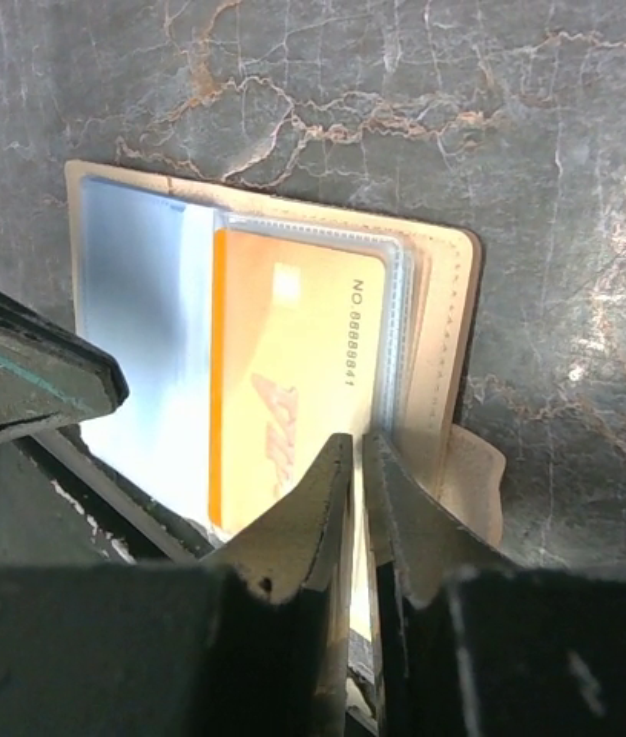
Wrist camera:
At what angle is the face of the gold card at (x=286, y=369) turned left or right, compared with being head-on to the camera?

47° left

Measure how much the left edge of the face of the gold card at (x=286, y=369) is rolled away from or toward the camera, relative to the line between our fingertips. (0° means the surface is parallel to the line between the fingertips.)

39° away

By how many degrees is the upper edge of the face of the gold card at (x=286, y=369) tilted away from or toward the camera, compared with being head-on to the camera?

11° toward

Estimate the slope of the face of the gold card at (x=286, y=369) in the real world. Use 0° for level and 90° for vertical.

2°

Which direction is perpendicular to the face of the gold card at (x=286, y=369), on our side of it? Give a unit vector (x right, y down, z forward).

(-0.69, 0.13, -0.71)

